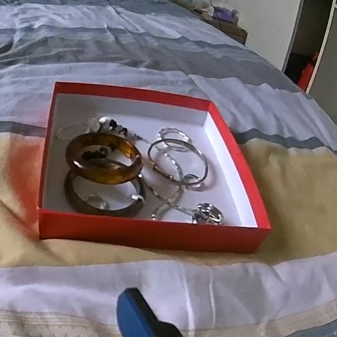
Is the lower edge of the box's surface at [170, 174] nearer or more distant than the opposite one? nearer
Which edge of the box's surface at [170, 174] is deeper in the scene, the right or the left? right
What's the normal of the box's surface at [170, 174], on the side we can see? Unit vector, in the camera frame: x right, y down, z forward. x=0.31, y=-0.73, z=-0.61
